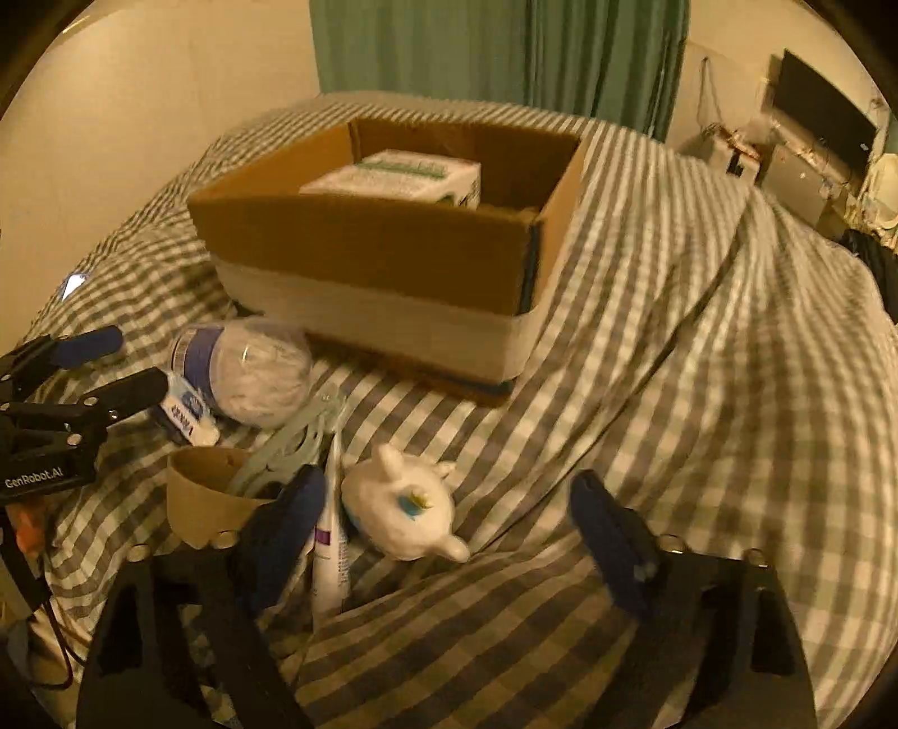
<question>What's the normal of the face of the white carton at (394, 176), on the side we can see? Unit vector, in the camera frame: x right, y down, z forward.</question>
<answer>x=-0.02, y=-0.59, z=-0.80</answer>
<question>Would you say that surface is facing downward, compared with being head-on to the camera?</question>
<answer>no</answer>
